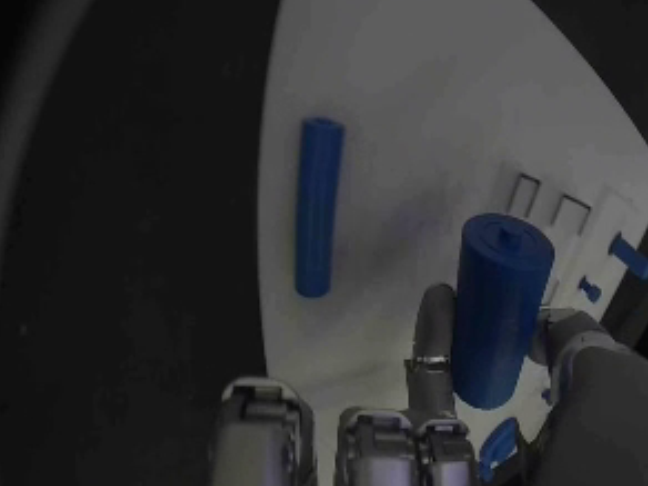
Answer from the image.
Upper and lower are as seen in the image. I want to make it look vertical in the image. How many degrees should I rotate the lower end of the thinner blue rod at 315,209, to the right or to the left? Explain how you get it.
Ends: lower 312,298; upper 323,118
Result: Turn it 3° right

